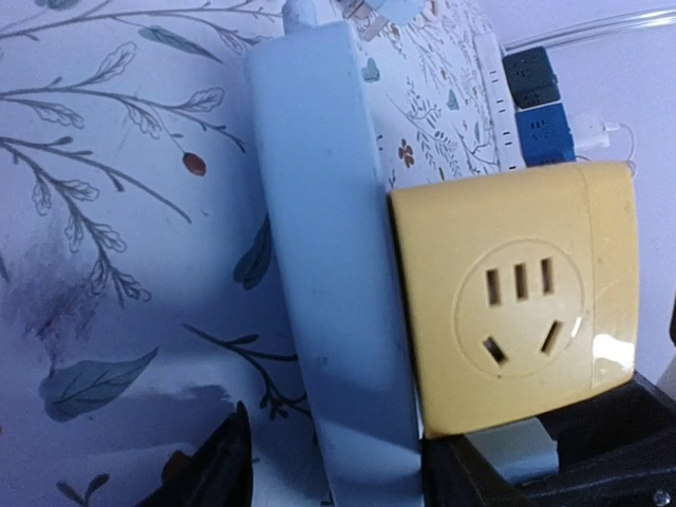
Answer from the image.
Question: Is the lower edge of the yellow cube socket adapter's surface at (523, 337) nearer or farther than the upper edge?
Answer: Farther

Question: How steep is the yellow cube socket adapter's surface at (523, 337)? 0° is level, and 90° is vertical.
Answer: 59 degrees

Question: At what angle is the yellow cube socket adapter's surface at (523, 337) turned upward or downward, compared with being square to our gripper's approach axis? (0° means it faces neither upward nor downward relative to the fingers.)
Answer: Up by 19 degrees

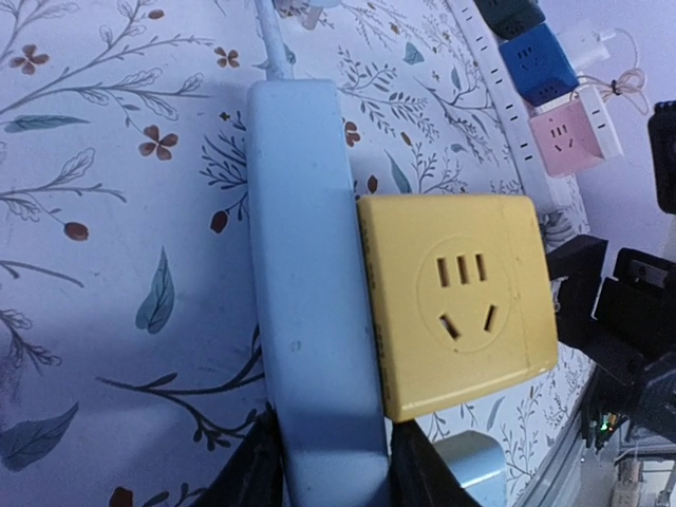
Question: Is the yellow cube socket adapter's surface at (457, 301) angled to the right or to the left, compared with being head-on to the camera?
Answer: Right

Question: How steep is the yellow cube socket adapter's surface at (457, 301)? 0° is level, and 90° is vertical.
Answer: 21 degrees

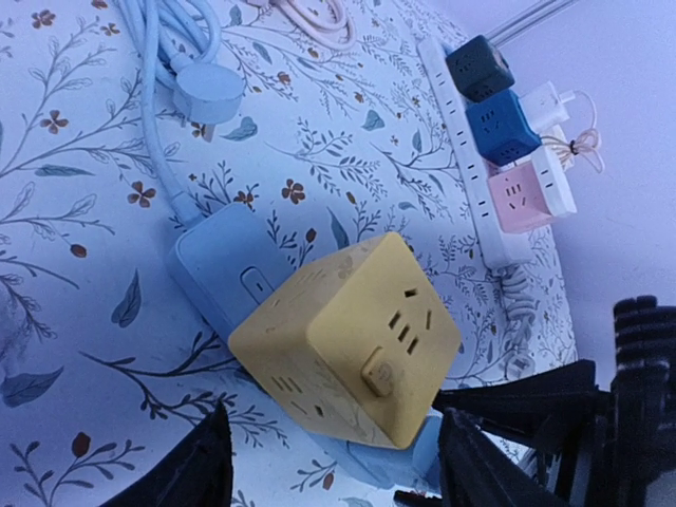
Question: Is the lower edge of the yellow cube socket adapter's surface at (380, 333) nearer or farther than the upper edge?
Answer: Nearer

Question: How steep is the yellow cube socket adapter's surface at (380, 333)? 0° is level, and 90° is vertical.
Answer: 0 degrees

